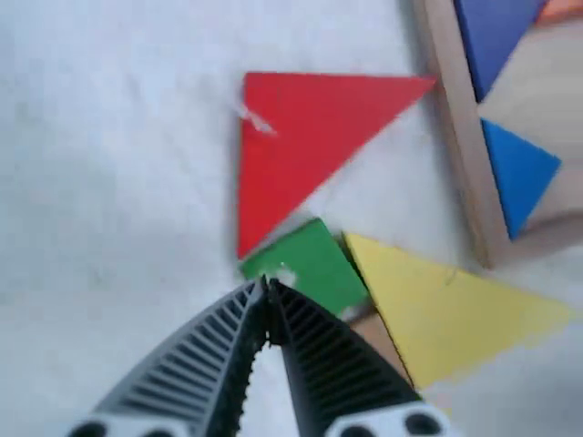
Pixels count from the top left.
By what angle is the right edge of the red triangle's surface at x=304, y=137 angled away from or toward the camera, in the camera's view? 0°.
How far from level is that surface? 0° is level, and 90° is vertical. 2°.
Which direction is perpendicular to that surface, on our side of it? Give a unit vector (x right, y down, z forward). (-0.03, 0.09, -1.00)
